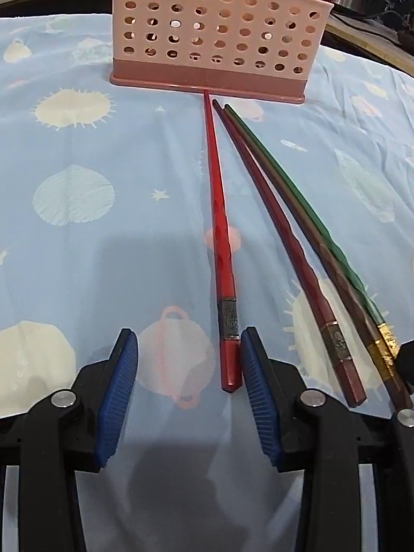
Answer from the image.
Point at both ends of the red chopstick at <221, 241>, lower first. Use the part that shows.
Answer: <232, 392> and <205, 91>
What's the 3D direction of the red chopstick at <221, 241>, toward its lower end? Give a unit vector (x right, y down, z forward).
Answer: (0.04, 0.84, -0.55)
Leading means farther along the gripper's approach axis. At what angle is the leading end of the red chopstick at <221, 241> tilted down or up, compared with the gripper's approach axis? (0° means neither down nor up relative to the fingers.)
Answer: 37° up.
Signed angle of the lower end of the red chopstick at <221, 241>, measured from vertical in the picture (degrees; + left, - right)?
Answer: -5
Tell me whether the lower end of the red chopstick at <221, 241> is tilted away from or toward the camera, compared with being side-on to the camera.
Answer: Toward the camera.
